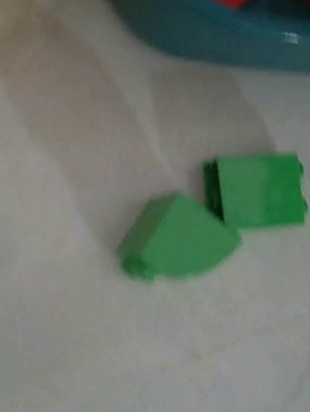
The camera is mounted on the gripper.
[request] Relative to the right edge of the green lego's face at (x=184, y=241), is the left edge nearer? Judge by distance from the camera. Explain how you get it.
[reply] Normal (right, down, forward): [0.33, -0.07, -0.94]
Result: yes
